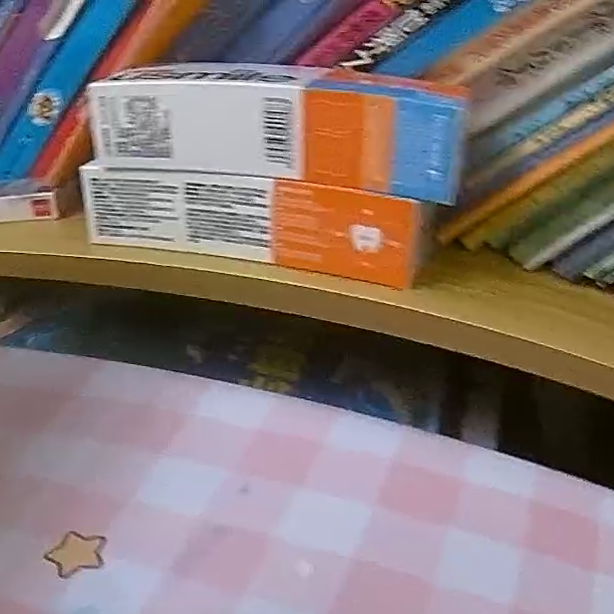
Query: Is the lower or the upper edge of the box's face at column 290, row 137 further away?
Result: the lower edge
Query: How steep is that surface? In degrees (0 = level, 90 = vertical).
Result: 87 deg
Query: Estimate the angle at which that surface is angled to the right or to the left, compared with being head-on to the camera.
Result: to the left by 18 deg
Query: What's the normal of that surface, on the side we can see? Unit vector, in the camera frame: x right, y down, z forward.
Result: [-0.29, 0.40, -0.87]
